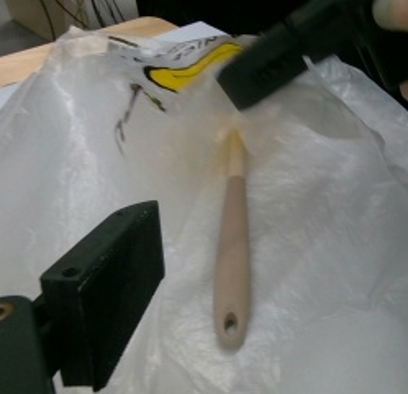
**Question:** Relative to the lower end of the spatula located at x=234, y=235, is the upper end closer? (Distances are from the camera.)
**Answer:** no

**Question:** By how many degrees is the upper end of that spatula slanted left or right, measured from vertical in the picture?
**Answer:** right by 2 degrees

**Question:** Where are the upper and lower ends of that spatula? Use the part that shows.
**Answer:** x=237, y=128 and x=231, y=348

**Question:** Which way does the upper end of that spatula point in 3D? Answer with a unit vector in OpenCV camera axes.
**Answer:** x=0.08, y=-0.70, z=0.71

